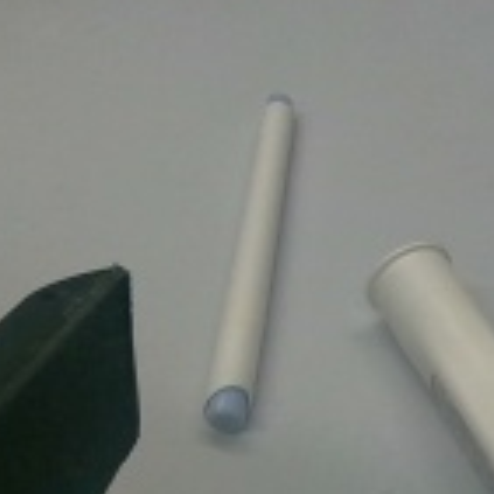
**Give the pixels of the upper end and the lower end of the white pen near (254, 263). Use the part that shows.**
(282, 96) and (225, 432)

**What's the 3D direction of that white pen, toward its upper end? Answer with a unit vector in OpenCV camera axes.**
x=0.13, y=-0.69, z=0.71

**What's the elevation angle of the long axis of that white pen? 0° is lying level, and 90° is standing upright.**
0 degrees

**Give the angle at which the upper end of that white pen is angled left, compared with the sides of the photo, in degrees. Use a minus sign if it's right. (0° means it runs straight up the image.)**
-10

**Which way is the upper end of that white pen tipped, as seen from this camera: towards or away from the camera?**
away from the camera

